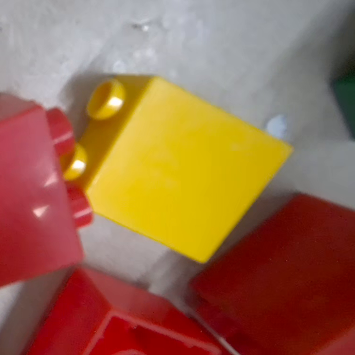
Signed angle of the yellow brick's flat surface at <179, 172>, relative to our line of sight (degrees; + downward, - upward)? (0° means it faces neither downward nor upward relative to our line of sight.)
21
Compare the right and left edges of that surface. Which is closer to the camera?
The left edge
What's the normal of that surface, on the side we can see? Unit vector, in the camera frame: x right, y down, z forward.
[0.56, 0.31, -0.77]
